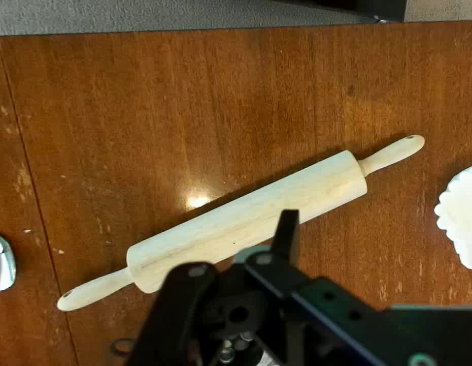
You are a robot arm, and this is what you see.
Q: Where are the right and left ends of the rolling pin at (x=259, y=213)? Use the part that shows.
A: (x=424, y=140) and (x=56, y=304)
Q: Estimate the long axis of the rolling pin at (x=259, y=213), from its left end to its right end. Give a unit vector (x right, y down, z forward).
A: x=0.91, y=-0.40, z=-0.08
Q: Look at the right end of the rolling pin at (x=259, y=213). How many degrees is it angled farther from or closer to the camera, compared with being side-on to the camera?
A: 4 degrees closer to the camera
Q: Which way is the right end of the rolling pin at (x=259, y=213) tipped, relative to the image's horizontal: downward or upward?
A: upward
